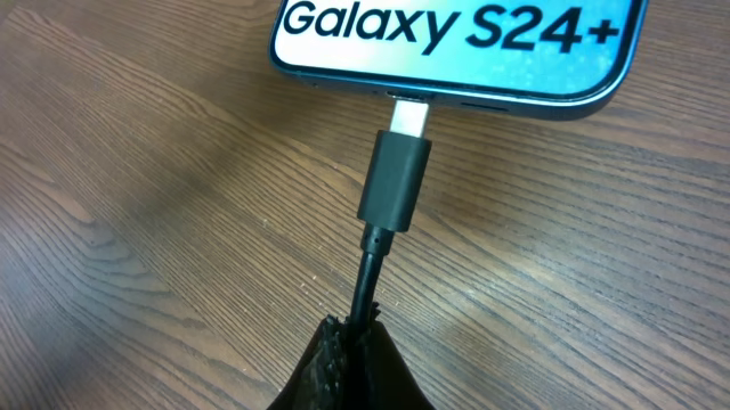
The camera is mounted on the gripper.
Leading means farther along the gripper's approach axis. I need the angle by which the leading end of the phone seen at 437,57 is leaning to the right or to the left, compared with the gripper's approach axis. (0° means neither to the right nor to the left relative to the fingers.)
63° to the left
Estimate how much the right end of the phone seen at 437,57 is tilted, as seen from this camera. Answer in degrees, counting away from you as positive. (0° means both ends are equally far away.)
-20
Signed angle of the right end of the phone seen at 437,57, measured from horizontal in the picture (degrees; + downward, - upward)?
4
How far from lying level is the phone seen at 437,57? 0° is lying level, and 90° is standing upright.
0°
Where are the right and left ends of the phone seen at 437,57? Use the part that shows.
628,71 and 269,45
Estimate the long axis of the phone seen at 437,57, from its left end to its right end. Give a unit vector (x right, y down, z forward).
(0.89, 0.23, -0.39)
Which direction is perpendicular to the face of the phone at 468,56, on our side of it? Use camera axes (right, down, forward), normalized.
(-0.37, -0.14, -0.92)
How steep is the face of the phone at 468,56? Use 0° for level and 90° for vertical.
10°
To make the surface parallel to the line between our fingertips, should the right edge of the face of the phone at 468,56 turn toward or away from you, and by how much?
Turn it 22° away from me
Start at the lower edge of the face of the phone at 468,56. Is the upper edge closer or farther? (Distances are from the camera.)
Farther
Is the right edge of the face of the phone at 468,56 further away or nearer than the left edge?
Nearer
